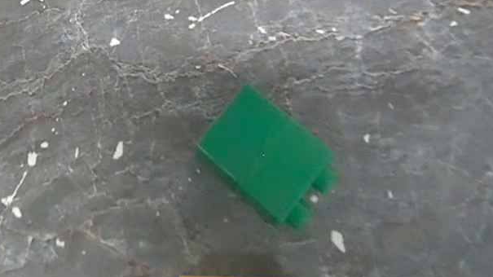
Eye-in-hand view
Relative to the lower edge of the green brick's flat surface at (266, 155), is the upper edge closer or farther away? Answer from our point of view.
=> Farther away.
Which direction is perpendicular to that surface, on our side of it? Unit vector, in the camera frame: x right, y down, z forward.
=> (0.09, -0.24, -0.97)
